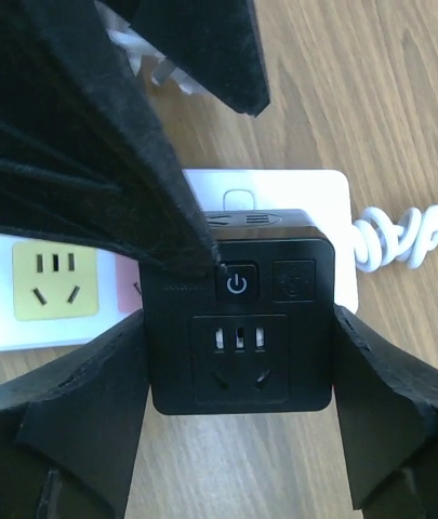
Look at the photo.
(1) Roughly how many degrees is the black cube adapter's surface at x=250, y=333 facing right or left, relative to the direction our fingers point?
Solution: 2 degrees right.
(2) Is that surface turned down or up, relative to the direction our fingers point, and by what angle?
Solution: 36 degrees up.
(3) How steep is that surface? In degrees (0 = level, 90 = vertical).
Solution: 23 degrees.
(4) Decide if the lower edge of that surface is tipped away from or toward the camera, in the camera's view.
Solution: Away from the camera.
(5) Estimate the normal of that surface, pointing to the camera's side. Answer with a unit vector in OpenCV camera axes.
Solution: [-0.06, 0.23, -0.97]
